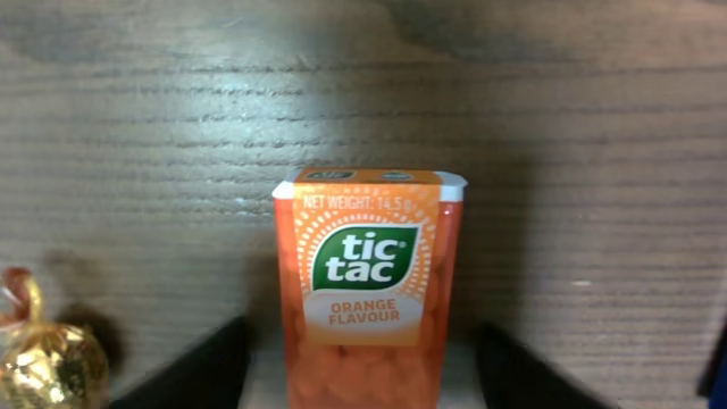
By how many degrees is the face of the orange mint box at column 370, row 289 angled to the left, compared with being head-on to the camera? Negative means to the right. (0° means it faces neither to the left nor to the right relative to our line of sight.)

-1

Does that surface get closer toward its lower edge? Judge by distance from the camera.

No.

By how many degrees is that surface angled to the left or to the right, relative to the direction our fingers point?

Right by 3 degrees.

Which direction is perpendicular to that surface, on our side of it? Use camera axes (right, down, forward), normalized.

[0.01, 0.24, -0.97]

